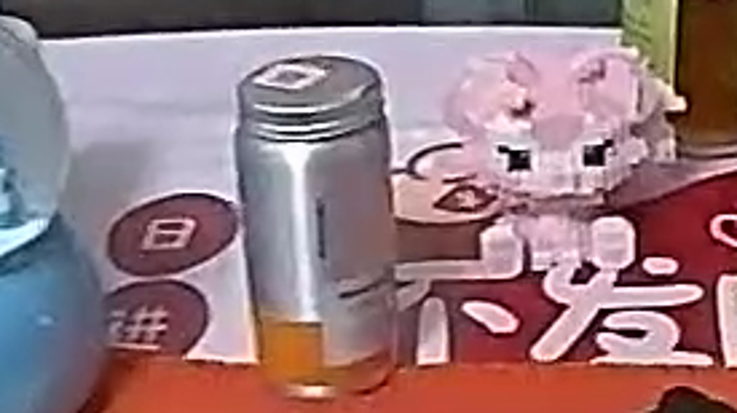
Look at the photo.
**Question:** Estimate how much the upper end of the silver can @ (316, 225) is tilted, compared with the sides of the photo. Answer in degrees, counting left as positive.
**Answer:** 4

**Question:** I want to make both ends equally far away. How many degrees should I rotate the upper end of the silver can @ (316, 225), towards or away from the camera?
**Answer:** turn it away from the camera by 23 degrees

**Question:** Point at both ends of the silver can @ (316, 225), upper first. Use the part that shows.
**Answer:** (305, 56) and (330, 393)

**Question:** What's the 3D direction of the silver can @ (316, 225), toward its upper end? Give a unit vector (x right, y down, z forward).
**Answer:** (-0.06, -0.92, -0.39)

